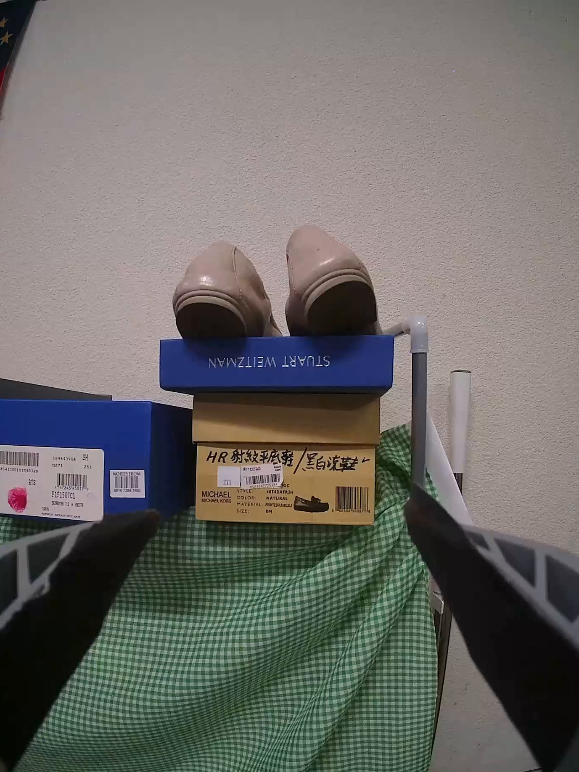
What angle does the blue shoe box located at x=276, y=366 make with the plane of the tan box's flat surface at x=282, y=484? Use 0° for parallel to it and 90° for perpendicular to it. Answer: 6°
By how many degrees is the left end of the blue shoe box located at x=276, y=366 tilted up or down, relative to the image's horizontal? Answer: 0°
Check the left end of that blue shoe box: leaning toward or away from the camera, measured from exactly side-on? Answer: away from the camera
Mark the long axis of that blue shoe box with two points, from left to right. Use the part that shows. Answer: x=159, y=367 and x=393, y=365
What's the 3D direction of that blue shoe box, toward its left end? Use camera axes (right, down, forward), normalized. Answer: (-0.99, 0.00, 0.13)
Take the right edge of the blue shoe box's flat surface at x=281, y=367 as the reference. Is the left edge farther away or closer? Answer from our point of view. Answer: farther away
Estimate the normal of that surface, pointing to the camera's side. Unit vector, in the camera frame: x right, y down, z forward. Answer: (-0.14, 0.04, -0.99)
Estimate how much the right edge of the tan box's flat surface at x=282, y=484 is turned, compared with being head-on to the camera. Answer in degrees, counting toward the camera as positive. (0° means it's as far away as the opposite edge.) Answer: 3
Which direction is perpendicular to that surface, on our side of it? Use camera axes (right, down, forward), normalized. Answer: (-0.03, -0.07, -1.00)
